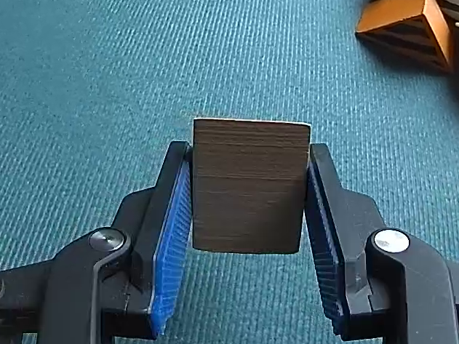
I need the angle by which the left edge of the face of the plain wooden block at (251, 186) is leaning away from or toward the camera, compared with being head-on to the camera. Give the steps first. Normal (right, down, forward): x=-0.08, y=0.37, z=-0.93
Result: Away by 2°.
